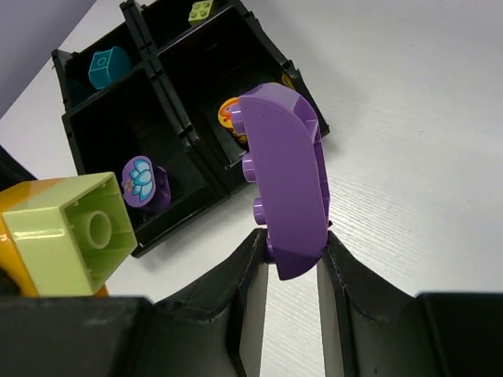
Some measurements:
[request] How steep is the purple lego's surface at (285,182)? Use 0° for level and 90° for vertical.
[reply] 49°
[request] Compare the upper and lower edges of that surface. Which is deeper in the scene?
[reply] The lower edge
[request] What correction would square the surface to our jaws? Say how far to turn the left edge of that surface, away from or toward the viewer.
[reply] Turn it toward the viewer by 1°
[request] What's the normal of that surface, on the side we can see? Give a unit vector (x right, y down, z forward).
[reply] (-0.13, 0.40, -0.91)
